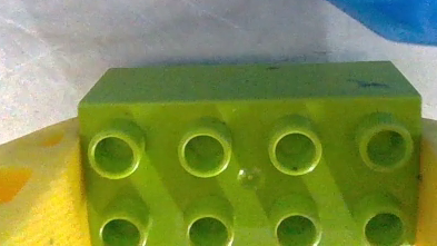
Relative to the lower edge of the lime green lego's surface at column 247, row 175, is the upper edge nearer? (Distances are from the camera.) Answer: yes
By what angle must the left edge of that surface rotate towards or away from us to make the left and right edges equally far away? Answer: turn it 2° towards us
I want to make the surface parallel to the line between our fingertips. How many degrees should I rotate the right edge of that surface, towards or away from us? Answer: turn it 2° away from us
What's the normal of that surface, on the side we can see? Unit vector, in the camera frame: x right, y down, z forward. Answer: (-0.09, 0.33, -0.94)
